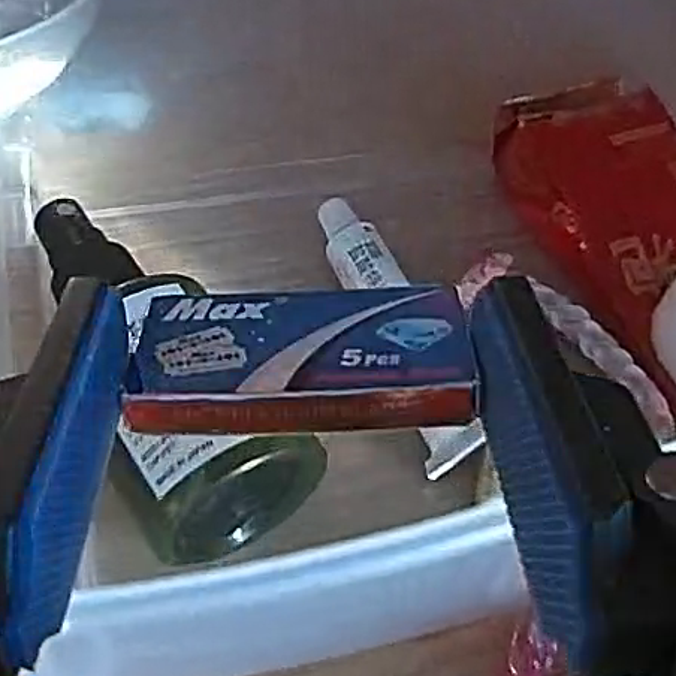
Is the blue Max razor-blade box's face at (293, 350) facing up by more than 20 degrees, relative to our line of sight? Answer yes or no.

Yes

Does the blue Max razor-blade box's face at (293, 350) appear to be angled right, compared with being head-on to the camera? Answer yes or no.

No

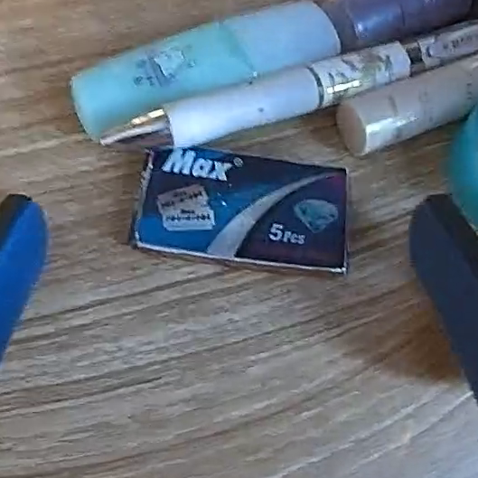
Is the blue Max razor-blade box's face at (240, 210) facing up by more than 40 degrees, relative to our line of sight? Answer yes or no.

No

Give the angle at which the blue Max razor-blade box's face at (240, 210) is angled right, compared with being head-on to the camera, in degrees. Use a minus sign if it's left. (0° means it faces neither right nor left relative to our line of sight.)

7

